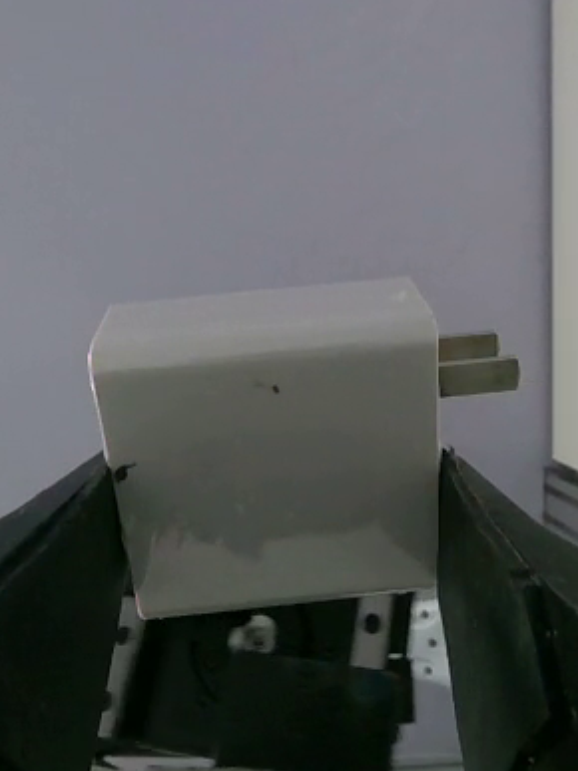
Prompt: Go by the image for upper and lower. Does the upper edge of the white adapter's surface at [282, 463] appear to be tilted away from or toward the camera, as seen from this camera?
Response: toward

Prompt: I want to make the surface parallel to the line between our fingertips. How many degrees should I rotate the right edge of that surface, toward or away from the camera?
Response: turn it 1 degree toward the camera

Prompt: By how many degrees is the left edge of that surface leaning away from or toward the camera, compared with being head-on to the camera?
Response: 2 degrees away

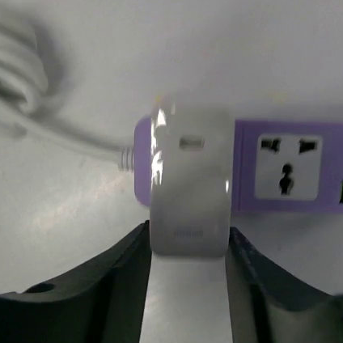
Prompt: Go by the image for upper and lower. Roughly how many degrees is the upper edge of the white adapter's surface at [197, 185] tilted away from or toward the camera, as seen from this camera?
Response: 8 degrees toward

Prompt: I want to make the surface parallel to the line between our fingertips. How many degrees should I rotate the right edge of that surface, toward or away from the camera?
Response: turn it 6 degrees toward the camera

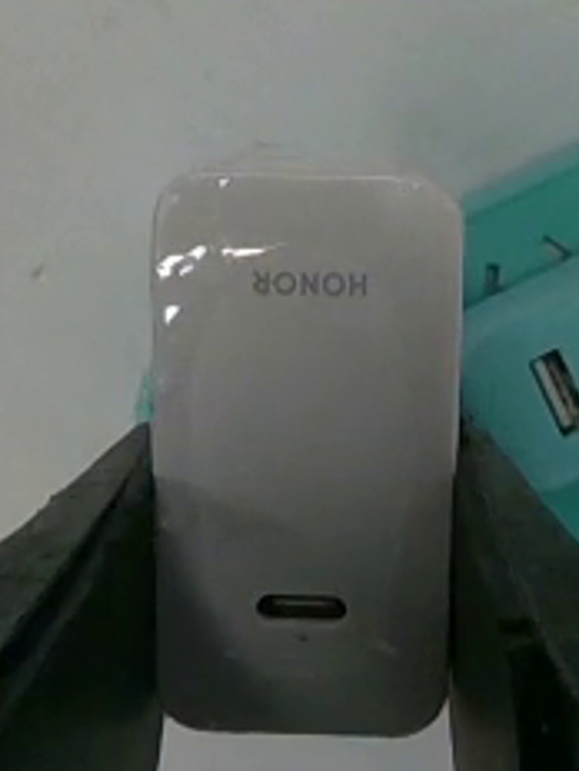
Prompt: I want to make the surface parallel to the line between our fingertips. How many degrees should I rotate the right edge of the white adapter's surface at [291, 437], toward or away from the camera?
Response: 0 degrees

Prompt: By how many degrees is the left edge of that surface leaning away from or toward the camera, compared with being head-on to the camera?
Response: 3 degrees away

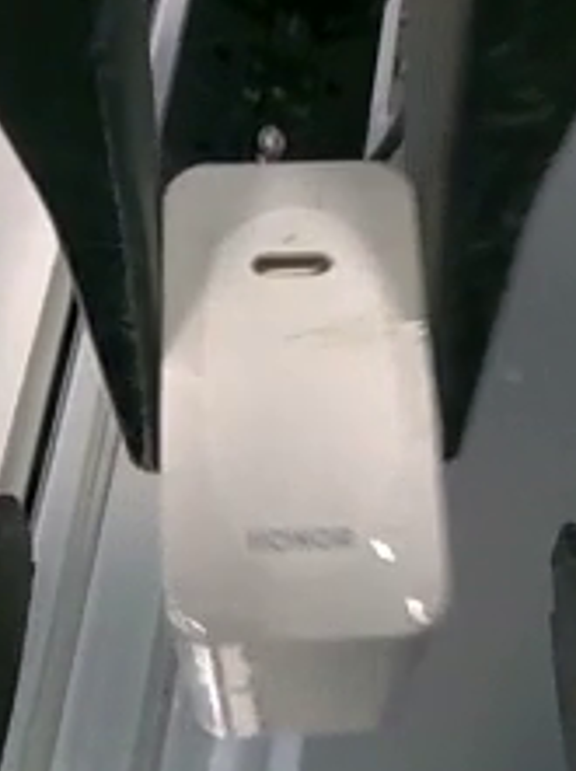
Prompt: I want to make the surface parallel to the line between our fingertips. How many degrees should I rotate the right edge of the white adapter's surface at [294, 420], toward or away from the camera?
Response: turn it 2 degrees toward the camera

